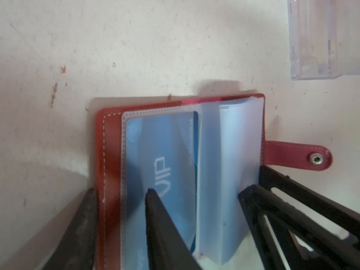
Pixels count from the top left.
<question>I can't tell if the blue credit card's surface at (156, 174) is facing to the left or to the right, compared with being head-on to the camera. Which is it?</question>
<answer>right</answer>
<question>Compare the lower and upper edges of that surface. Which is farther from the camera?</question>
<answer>lower</answer>
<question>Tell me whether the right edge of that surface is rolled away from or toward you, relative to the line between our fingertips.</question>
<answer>away</answer>
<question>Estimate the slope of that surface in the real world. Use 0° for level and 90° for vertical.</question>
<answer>1 deg</answer>
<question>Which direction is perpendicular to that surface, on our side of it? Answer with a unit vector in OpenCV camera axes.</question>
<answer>[0.72, 0.21, -0.66]</answer>
